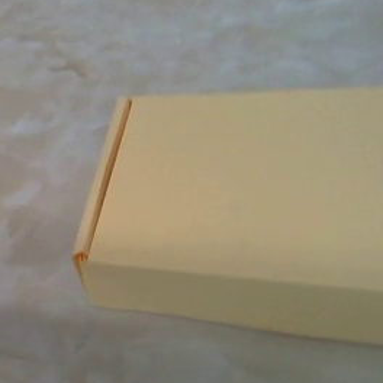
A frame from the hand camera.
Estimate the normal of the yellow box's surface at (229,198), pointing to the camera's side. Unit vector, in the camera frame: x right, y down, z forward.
[-0.04, -0.62, -0.79]
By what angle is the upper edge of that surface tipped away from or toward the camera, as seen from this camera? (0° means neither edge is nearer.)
Away from the camera by 37 deg
